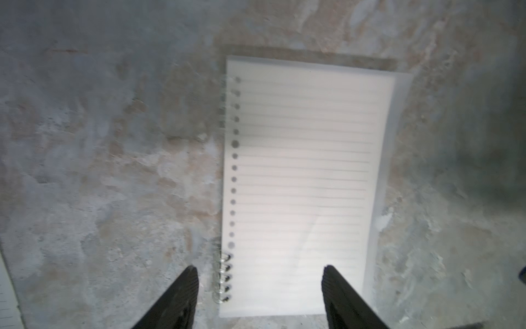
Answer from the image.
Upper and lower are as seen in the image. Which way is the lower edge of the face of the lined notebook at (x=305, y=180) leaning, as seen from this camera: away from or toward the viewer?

away from the viewer

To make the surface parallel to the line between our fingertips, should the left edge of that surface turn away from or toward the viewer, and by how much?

turn it away from the viewer by 2 deg

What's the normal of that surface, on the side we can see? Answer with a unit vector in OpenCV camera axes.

x=0.05, y=0.14, z=-0.99

